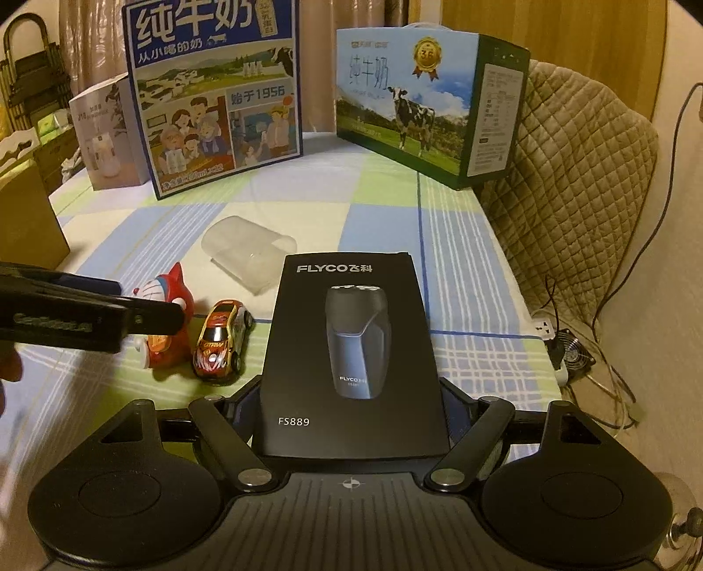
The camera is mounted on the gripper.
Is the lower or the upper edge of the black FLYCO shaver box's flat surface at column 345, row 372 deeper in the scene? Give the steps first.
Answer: Normal (right, down, forward): x=0.01, y=-0.73, z=-0.68
Result: upper
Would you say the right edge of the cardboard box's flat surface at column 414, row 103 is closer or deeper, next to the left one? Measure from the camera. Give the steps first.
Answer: Normal (right, down, forward): x=-0.81, y=0.38, z=-0.44
Result: closer
